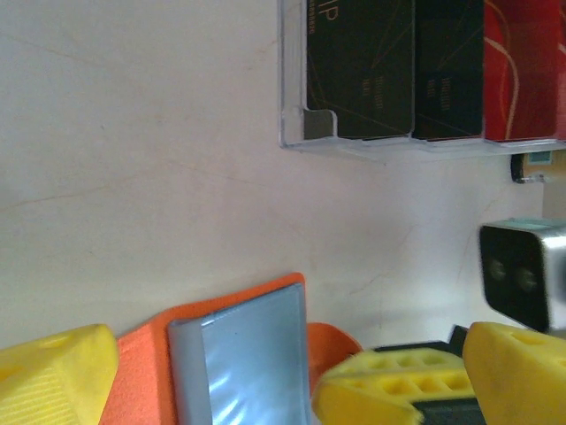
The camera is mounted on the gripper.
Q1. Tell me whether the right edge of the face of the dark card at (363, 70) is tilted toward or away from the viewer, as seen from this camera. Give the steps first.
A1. Normal (right, down, forward): [-0.50, 0.00, -0.87]
Result: toward

